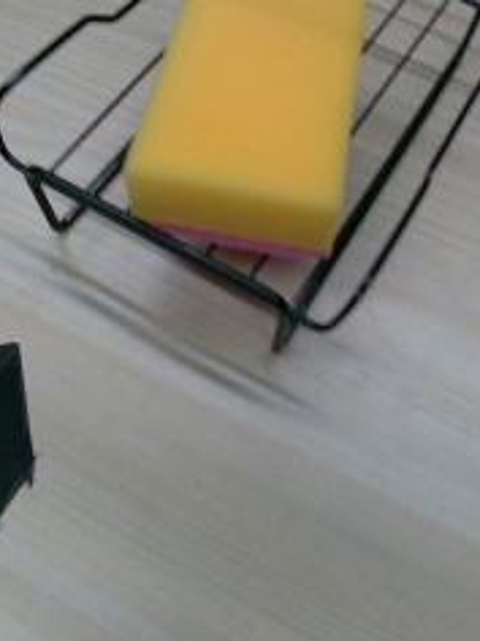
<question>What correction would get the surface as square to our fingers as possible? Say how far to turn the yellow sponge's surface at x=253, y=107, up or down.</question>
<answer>turn it 43° down</answer>
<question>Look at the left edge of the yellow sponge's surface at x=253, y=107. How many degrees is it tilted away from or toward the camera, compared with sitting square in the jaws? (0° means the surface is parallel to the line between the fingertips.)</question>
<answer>3° toward the camera</answer>
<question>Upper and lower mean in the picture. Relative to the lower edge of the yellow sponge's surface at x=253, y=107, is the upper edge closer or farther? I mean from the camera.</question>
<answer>farther</answer>
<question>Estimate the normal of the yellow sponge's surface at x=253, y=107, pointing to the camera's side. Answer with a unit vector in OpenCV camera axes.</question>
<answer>[0.02, -0.43, -0.90]</answer>
